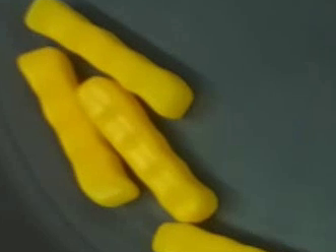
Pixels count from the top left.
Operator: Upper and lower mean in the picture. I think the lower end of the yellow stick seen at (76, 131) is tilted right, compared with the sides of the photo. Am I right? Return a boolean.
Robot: True
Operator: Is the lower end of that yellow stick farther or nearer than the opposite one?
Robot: Nearer
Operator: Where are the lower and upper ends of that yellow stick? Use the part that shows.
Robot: (118, 205) and (31, 50)
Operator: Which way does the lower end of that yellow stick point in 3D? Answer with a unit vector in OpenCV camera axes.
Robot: [0.36, 0.83, -0.42]
